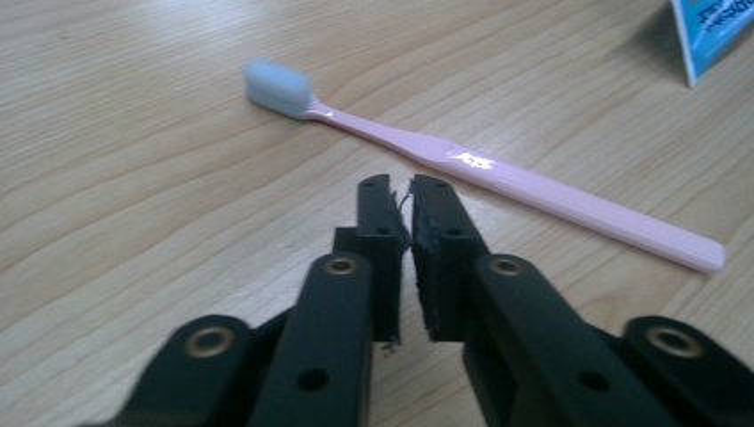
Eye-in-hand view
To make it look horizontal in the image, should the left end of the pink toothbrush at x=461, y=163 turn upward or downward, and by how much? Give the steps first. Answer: Ends: left x=241, y=82; right x=725, y=262
Result: Turn it downward by 20°
